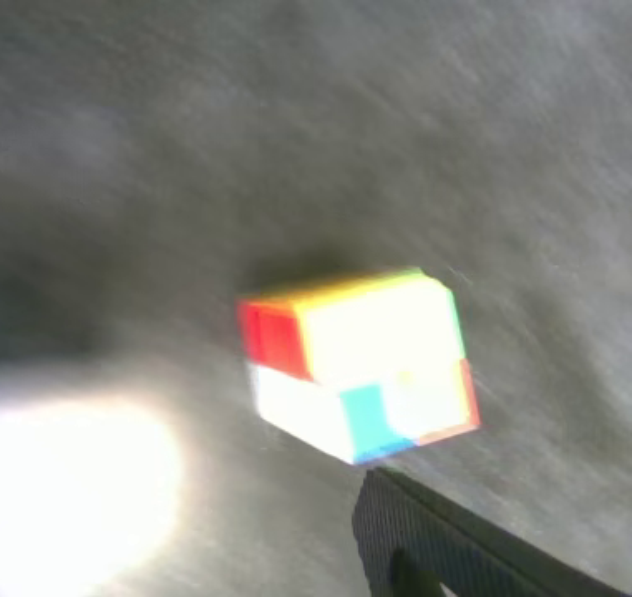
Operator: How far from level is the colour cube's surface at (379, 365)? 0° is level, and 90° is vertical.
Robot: 1°
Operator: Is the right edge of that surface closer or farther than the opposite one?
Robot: farther
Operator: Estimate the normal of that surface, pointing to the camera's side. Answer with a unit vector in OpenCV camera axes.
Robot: [0.53, 0.04, -0.85]
